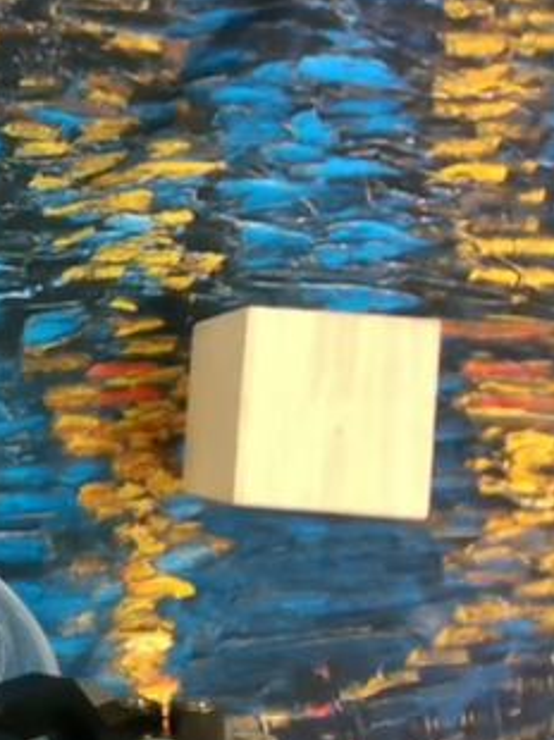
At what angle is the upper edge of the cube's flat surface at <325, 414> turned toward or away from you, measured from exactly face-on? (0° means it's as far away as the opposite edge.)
1 degree away from me.

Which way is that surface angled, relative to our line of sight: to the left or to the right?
To the right.

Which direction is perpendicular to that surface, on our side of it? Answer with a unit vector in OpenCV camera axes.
(0.31, -0.05, -0.95)

